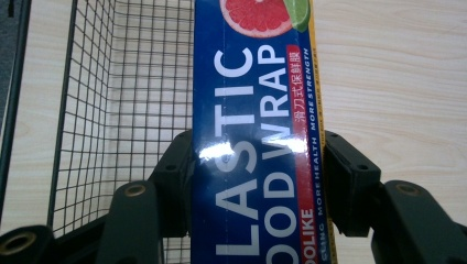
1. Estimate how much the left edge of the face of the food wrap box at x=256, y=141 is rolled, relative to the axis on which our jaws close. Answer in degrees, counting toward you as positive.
-2
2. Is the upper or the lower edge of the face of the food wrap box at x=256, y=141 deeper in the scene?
upper
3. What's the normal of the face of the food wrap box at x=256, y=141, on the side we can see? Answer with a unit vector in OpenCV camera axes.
x=-0.04, y=-0.20, z=-0.98
